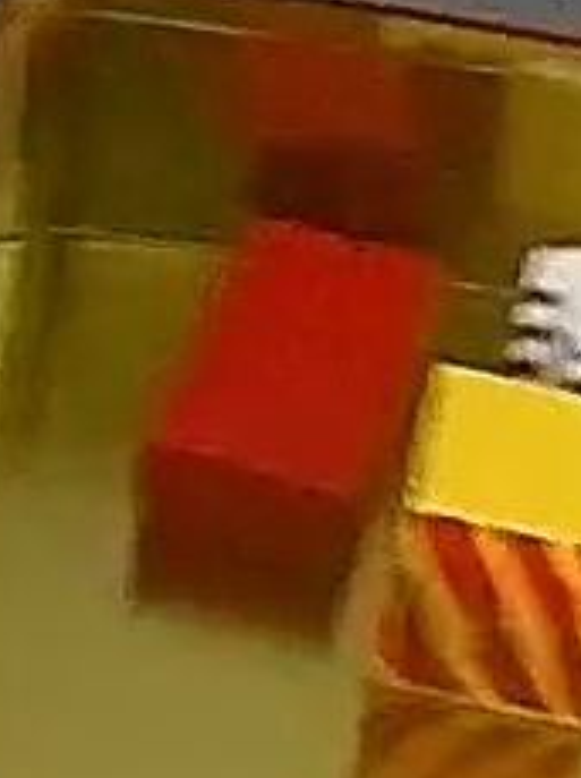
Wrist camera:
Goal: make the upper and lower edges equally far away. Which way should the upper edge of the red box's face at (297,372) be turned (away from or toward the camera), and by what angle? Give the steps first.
Normal (right, down, forward): x=0.09, y=-0.75, z=-0.66
Result: turn it 49° toward the camera

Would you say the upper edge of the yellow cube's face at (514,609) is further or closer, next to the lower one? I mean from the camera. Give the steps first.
Normal (right, down, forward): x=-0.20, y=0.57, z=-0.80
Result: closer

